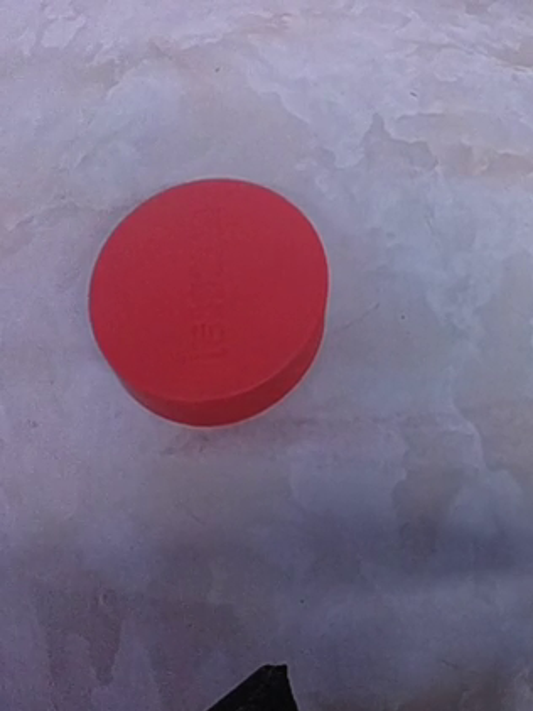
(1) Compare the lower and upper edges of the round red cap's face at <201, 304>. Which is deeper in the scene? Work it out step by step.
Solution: Normal (right, down, forward): [-0.03, -0.37, -0.93]
Result: the upper edge
